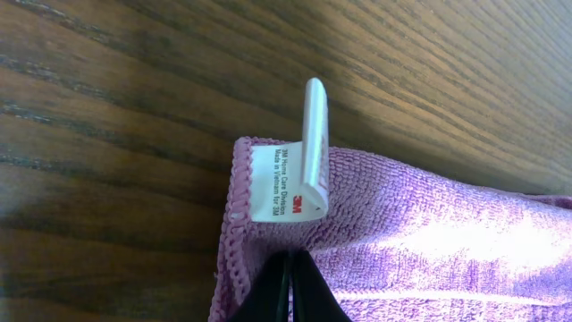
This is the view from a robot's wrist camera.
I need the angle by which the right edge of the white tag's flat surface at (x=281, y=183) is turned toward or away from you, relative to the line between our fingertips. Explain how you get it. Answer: Normal (right, down, forward): (0.03, -0.18, -0.98)
Line between the fingertips: (1.00, 0.01, -0.01)
Result: 2° away from me
